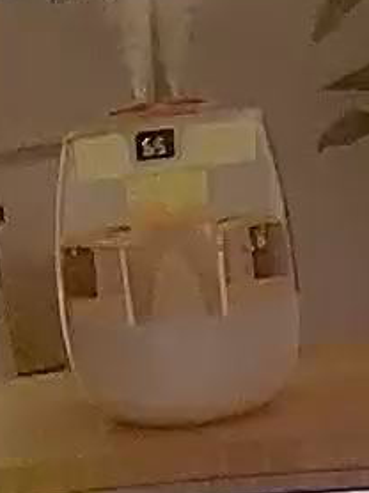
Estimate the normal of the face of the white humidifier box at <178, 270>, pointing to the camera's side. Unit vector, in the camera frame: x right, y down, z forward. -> [-0.19, 0.31, -0.93]
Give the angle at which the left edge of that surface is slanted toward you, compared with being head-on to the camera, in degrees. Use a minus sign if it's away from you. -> -12
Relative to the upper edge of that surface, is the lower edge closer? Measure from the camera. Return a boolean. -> False
